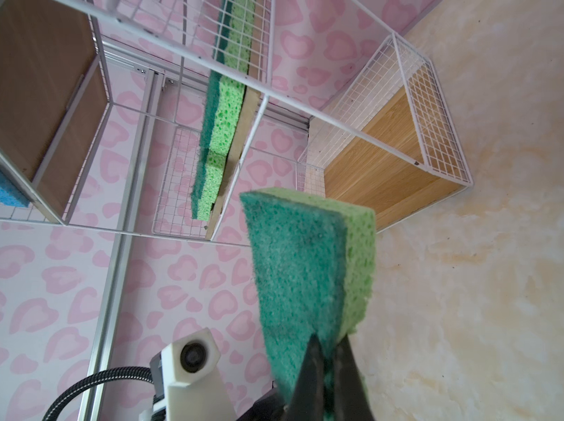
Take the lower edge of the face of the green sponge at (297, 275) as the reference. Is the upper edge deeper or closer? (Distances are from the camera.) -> closer
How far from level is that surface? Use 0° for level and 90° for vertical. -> 22°
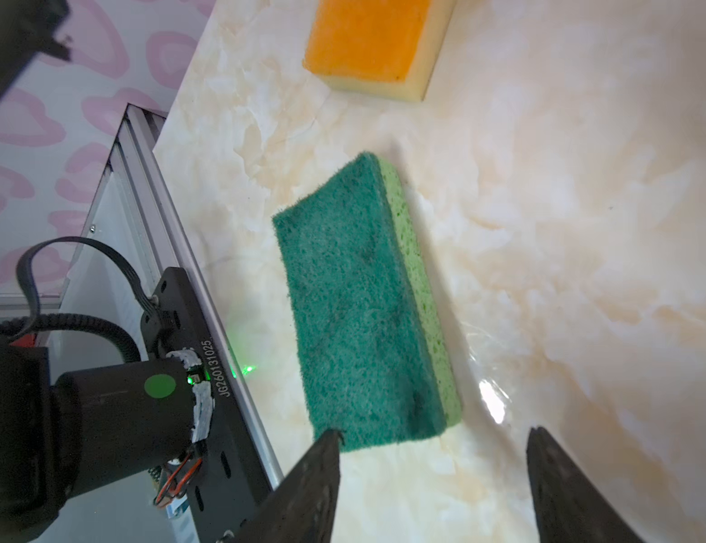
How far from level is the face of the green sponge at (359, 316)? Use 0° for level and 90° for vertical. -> 1°
